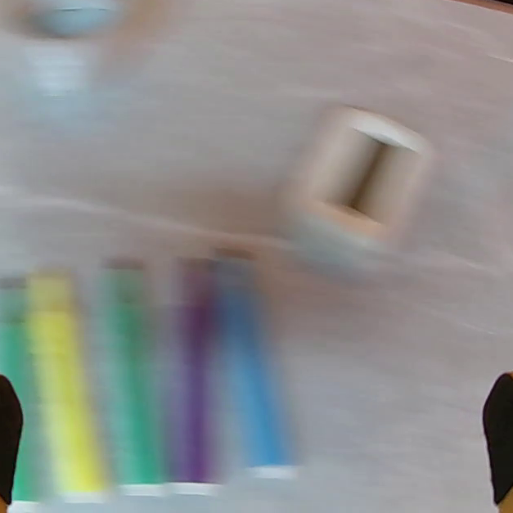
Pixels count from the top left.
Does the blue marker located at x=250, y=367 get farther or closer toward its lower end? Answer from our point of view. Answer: closer
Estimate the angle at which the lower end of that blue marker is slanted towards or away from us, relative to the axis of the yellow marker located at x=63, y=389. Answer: 1° towards us
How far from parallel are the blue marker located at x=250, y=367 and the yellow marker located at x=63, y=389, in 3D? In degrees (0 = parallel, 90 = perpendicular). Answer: 6°
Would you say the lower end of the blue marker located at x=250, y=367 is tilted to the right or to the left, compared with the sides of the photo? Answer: to the right
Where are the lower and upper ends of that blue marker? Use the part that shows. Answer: x=272, y=480 and x=229, y=251
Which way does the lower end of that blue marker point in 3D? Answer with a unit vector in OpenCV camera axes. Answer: (0.18, 0.89, -0.43)
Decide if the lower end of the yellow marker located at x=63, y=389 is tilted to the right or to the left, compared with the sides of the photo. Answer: to the right
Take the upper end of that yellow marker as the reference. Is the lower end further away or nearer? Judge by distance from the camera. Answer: nearer
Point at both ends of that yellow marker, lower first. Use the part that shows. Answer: x=85, y=501 and x=47, y=274
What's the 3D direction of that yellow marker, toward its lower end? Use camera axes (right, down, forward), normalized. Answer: (0.27, 0.87, -0.40)
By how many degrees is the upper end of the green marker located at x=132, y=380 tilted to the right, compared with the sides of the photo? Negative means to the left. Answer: -4
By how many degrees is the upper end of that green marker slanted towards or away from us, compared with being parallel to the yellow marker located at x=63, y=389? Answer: 1° away from us
